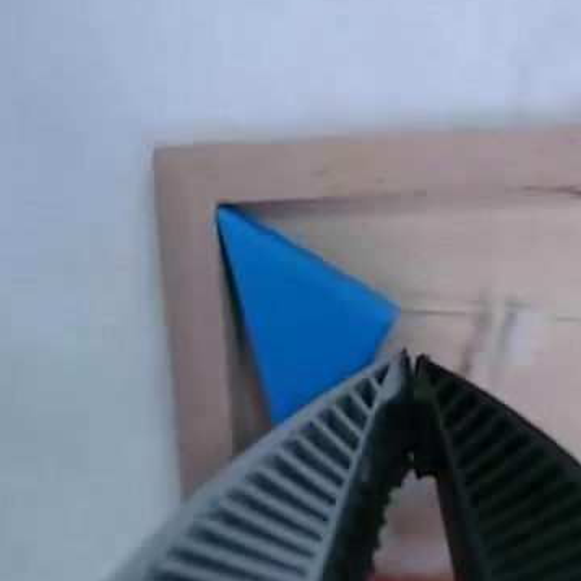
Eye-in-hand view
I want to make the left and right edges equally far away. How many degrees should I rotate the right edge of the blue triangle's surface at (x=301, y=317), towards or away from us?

turn it away from us by 15 degrees

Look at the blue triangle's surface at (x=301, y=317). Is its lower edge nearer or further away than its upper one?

further away

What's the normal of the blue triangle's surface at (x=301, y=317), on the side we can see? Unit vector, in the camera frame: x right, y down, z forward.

x=-0.27, y=0.17, z=-0.95

